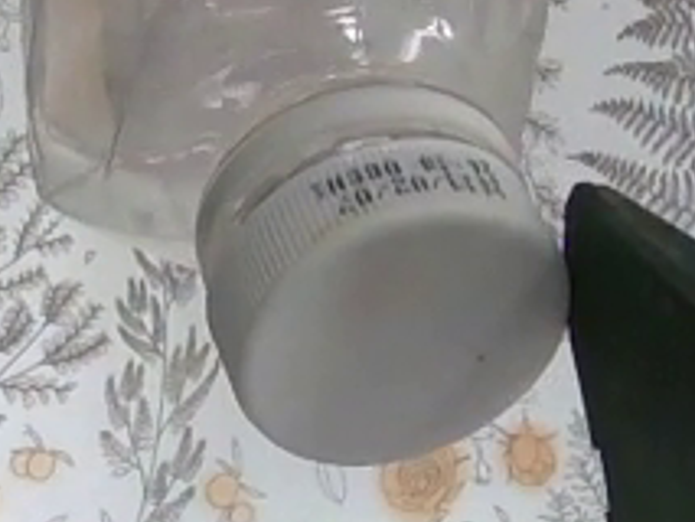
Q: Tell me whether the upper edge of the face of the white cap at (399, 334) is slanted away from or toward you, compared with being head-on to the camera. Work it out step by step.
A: Normal (right, down, forward): x=0.25, y=0.61, z=-0.75
Result: toward
